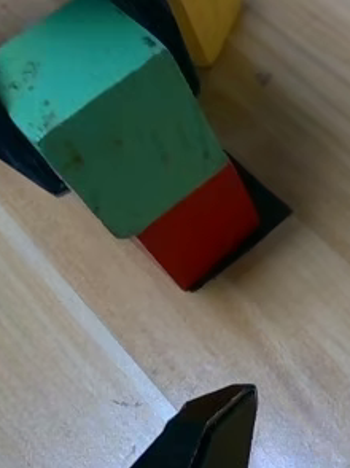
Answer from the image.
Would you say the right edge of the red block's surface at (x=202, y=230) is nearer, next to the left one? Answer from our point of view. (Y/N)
N

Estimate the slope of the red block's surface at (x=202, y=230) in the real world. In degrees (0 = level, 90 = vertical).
89 deg

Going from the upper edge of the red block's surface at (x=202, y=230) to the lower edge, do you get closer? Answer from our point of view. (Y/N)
N

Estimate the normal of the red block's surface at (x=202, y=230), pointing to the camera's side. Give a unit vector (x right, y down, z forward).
x=0.55, y=0.52, z=-0.66

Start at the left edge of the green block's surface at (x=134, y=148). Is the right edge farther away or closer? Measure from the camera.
Farther away

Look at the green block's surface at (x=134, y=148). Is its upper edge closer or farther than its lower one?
Closer

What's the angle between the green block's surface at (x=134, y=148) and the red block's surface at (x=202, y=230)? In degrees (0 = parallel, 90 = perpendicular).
4 deg

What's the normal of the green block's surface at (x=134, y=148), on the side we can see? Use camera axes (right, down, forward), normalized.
x=0.49, y=0.54, z=-0.68

